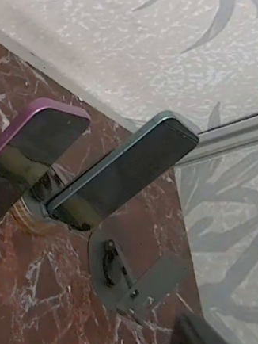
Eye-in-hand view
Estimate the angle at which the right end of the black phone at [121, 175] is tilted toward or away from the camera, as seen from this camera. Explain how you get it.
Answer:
Ends: right [187, 122]; left [56, 227]
Axis, left to right (right, down, forward): (0.77, -0.59, -0.25)
Result: toward by 16°
